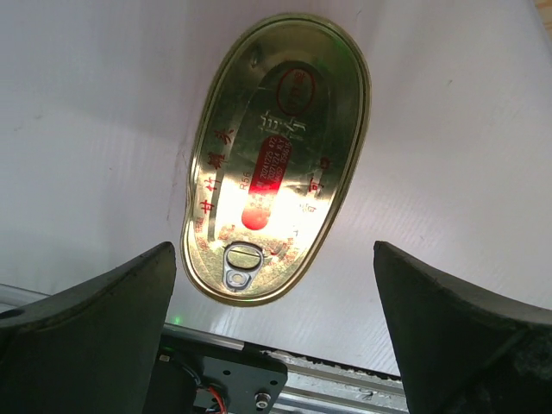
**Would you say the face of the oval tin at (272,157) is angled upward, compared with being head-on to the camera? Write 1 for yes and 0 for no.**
0

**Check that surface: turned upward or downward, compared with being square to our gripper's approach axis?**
Up.

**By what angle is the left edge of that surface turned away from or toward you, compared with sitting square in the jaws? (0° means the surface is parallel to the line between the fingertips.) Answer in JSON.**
{"direction": "toward", "degrees": 2}

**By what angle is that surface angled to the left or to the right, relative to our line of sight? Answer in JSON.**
{"direction": "right", "degrees": 1}

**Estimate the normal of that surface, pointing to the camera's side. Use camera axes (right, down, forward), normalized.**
[0.03, 0.47, -0.88]

